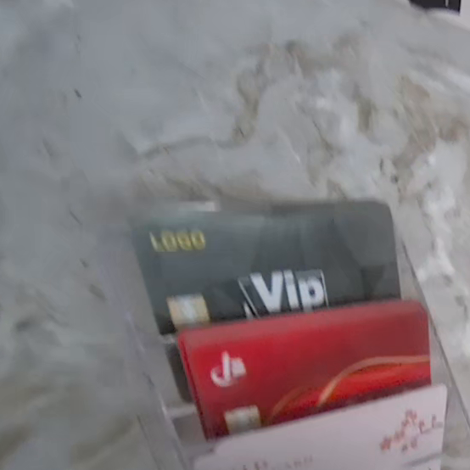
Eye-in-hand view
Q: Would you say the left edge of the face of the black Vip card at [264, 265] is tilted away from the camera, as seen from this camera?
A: No
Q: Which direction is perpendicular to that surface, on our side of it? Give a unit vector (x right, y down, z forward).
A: (0.26, 0.02, -0.97)
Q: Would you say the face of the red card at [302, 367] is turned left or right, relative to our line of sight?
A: Right
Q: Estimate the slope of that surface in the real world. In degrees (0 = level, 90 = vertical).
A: 44 deg
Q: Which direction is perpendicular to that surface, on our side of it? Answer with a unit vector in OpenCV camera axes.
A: (0.25, 0.03, -0.97)
